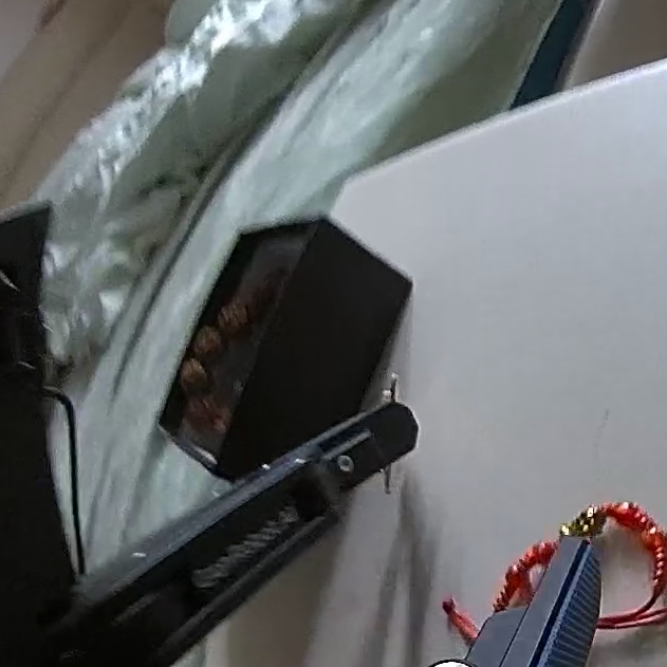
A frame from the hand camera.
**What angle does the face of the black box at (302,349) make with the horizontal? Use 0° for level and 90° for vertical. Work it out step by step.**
Normal (right, down, forward): [0.46, 0.08, -0.88]
Up: [-0.80, -0.43, -0.42]
Result: 88°.

